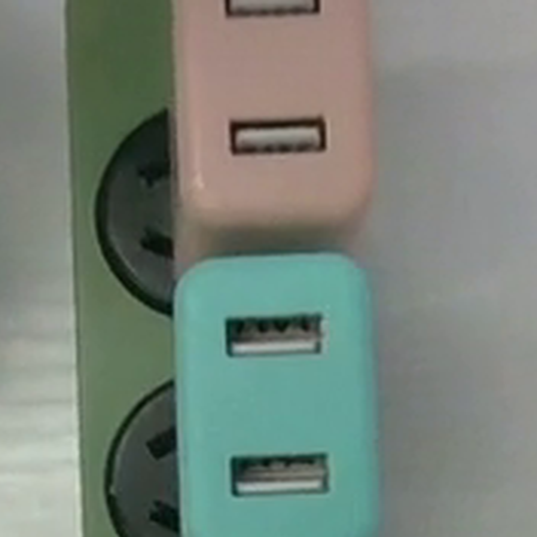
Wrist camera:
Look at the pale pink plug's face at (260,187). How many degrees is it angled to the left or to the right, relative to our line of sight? 3 deg right.
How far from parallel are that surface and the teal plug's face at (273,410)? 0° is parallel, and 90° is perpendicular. 2 deg.
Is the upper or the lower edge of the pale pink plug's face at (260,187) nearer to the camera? Lower.
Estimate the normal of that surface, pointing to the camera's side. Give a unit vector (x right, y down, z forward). (0.06, -0.33, -0.94)
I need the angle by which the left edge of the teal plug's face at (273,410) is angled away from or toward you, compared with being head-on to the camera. 2 deg toward.
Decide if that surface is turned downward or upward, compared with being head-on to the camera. Up.
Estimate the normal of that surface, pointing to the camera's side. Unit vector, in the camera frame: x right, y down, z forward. (0.02, -0.34, -0.94)
